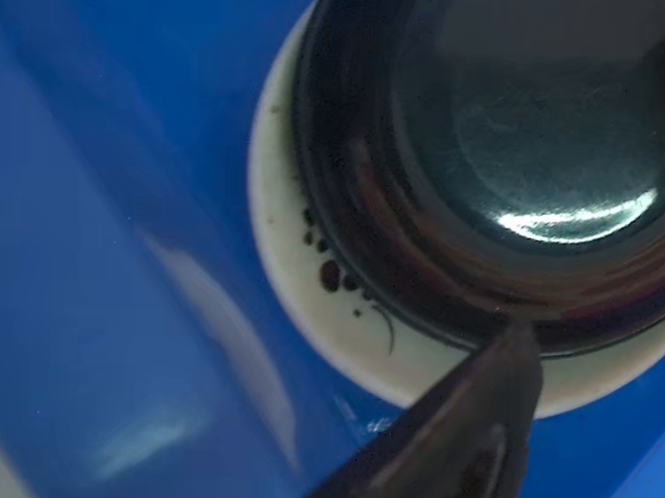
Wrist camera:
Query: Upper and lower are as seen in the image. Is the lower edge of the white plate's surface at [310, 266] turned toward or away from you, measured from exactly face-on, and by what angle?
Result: 3° toward.
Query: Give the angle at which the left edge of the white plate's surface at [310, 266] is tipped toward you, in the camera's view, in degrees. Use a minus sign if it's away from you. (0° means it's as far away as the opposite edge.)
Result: 2
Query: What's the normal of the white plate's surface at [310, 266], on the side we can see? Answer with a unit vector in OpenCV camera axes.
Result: (0.05, -0.07, -1.00)
